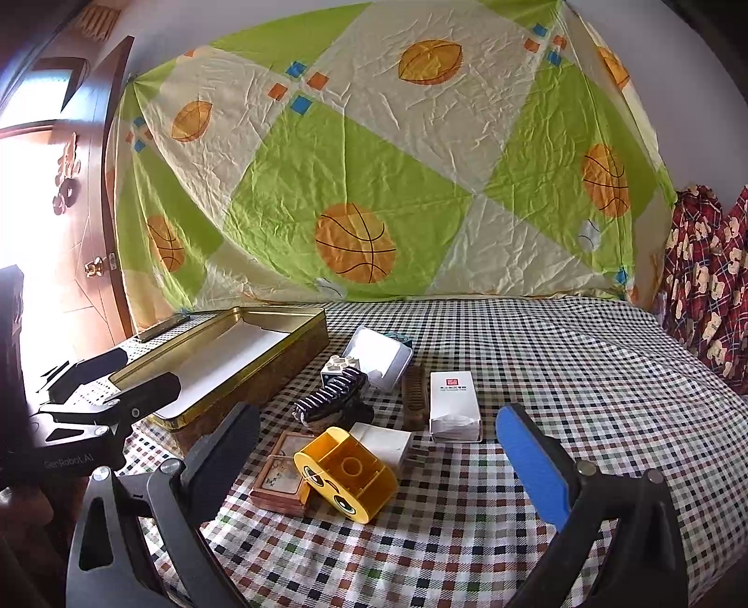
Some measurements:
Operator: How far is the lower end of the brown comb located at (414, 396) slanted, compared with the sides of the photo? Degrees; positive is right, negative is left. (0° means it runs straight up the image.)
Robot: 3
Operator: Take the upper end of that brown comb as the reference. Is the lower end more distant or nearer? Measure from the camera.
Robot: nearer
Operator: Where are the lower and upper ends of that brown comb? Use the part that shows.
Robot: (416, 431) and (412, 361)
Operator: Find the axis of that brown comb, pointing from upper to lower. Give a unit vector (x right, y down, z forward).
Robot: x=-0.09, y=0.30, z=-0.95
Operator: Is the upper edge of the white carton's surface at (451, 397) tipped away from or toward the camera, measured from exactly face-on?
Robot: away from the camera
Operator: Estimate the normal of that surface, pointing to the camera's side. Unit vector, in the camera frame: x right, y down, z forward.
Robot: x=-0.07, y=-0.96, z=-0.27
